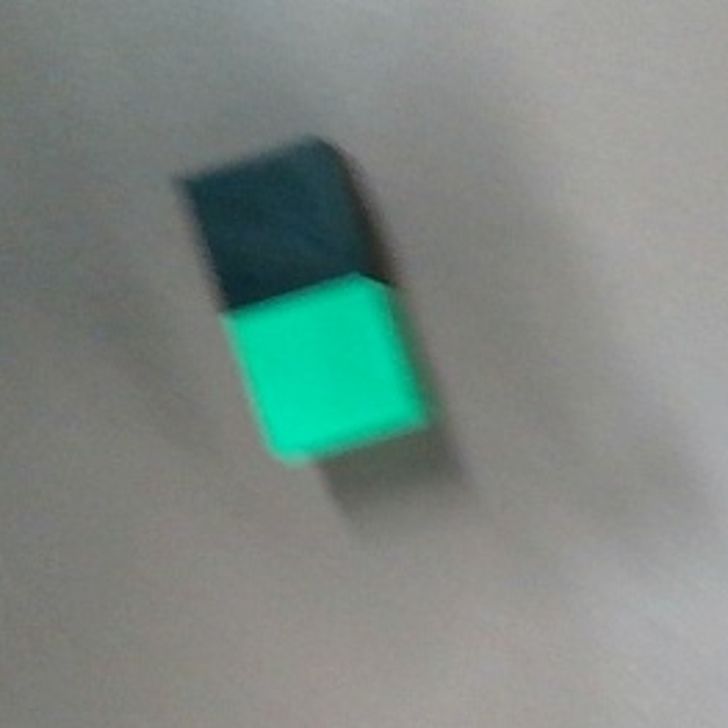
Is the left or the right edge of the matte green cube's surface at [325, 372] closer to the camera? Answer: right
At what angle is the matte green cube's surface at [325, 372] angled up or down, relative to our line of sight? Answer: up by 5 degrees
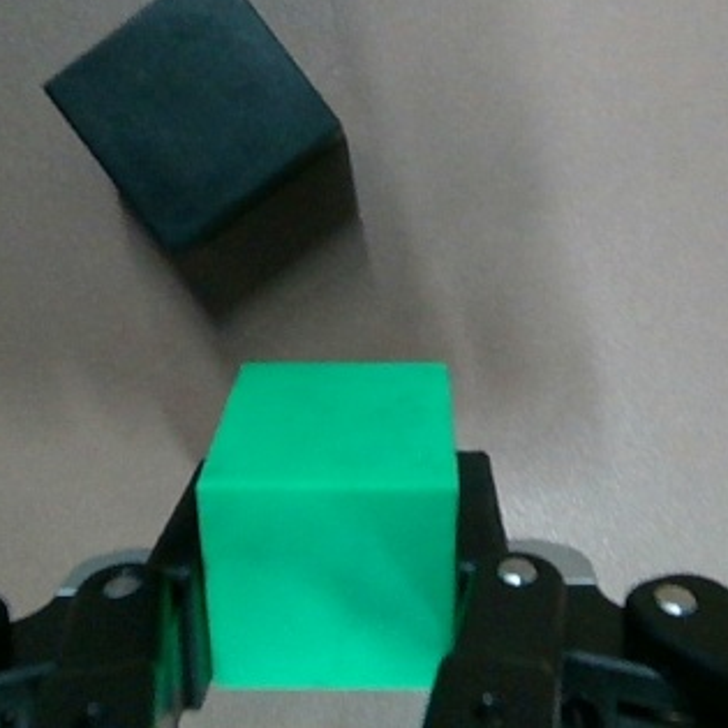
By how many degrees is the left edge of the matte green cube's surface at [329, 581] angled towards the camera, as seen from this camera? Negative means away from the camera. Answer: -6
